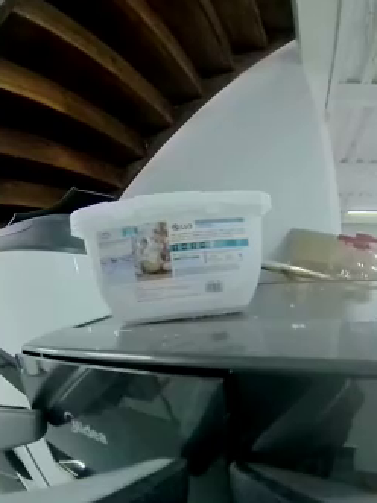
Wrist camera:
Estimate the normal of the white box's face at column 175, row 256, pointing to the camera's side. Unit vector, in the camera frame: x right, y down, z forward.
[0.00, -0.03, -1.00]
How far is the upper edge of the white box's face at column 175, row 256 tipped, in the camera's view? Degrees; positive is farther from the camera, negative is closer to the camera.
1
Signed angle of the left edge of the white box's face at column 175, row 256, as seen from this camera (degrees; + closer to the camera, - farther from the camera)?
-3
